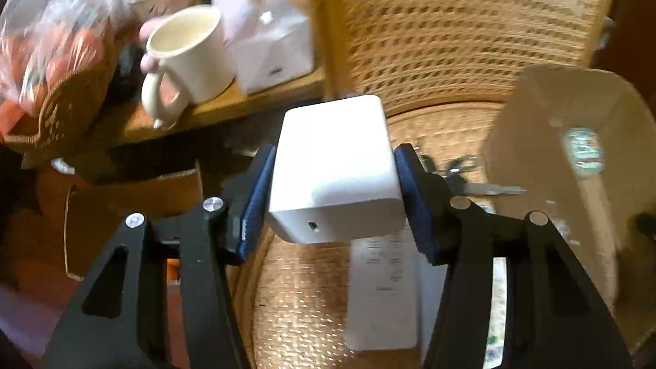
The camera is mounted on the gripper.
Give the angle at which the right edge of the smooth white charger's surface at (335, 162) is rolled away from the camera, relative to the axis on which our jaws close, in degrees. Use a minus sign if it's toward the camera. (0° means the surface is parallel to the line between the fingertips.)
-9

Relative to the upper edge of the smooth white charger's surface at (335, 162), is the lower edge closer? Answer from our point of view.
Yes.

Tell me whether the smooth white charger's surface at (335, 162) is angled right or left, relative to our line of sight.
Left.

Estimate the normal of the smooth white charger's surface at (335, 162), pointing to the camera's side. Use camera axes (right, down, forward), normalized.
(-0.16, -0.54, -0.83)

